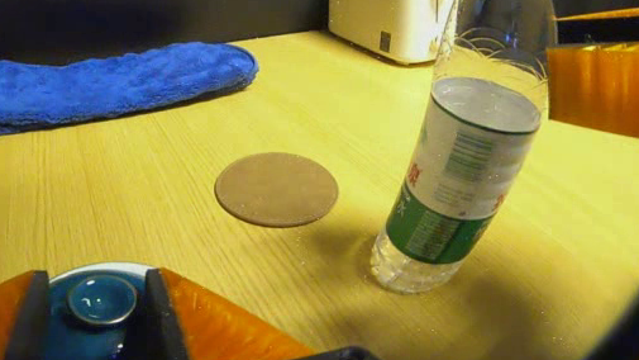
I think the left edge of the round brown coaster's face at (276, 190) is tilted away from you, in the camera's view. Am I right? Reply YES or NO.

NO

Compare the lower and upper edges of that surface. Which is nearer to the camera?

The lower edge

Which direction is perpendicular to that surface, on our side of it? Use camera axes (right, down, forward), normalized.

[0.15, -0.79, -0.60]

